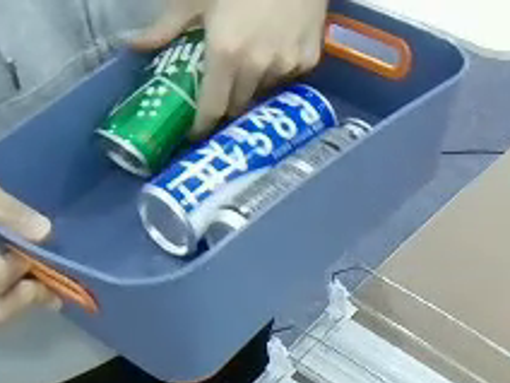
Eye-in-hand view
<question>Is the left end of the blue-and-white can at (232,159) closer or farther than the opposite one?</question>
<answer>closer</answer>
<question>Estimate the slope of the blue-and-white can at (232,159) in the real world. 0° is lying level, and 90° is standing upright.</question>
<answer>0°</answer>
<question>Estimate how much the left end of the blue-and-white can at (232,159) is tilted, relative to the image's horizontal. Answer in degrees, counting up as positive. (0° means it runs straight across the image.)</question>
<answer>-37</answer>
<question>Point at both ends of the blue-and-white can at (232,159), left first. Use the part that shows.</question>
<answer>(144,228) and (323,94)</answer>
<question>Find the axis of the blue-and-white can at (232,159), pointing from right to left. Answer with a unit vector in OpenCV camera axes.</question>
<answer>[-0.69, 0.55, -0.47]</answer>
